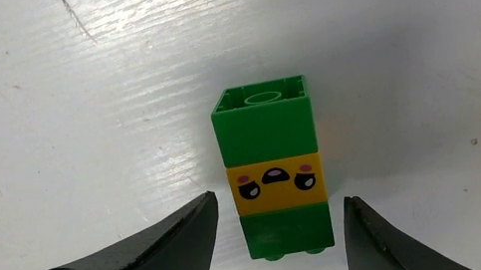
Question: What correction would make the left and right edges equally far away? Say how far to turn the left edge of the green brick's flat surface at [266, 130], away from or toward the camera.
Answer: Turn it 2° toward the camera

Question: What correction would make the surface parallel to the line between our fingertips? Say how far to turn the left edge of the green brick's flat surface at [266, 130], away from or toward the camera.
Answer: Turn it 3° away from the camera

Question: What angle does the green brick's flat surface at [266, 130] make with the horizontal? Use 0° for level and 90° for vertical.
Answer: 2°

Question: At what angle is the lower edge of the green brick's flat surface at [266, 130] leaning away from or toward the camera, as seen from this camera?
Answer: 18° away

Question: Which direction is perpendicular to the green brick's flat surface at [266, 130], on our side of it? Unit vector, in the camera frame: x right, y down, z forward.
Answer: [-0.09, 0.32, -0.94]

